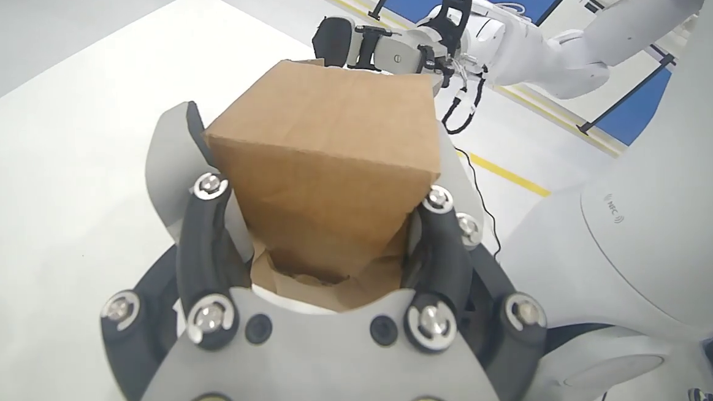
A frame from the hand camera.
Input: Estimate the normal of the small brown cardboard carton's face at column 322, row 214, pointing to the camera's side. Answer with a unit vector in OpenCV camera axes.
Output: x=-0.11, y=0.74, z=-0.66
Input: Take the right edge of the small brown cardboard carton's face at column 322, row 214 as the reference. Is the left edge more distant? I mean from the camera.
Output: yes
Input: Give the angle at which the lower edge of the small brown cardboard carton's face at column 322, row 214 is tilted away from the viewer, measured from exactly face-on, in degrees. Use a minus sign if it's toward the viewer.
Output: 52
